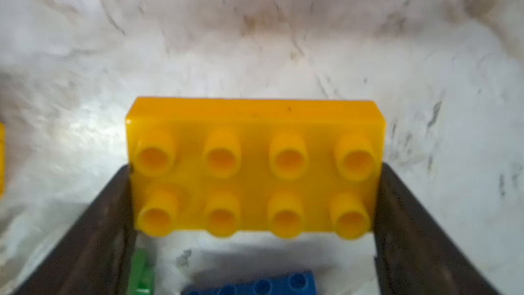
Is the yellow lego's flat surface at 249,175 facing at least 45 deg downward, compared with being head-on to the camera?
No
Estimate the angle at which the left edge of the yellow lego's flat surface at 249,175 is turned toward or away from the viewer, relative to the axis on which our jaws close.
2 deg away
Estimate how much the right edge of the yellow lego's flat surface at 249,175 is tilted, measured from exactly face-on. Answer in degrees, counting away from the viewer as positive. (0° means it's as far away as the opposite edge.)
-3
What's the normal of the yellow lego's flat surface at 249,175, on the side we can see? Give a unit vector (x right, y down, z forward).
x=-0.01, y=0.50, z=-0.86
